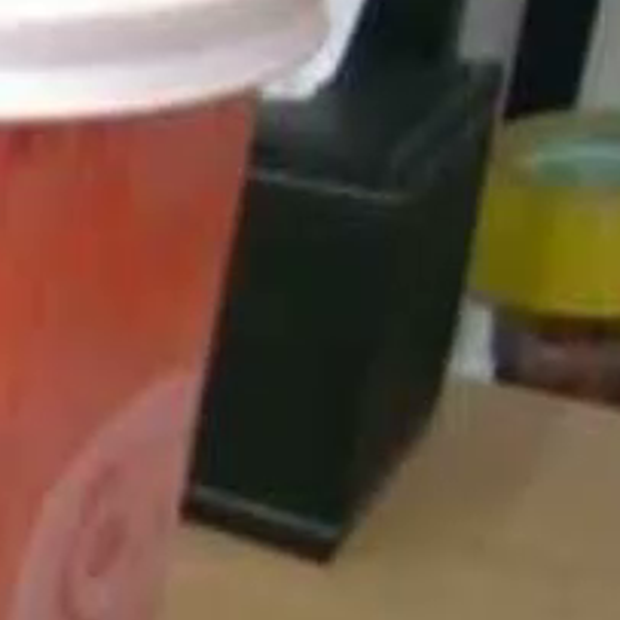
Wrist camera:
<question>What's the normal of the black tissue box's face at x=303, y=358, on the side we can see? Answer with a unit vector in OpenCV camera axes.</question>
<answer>[-0.19, 0.26, -0.95]</answer>
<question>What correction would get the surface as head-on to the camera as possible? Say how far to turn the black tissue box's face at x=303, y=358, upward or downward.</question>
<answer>turn it 17° up</answer>
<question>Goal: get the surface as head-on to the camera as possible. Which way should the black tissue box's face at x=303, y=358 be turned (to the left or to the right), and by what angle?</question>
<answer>turn it 11° right</answer>
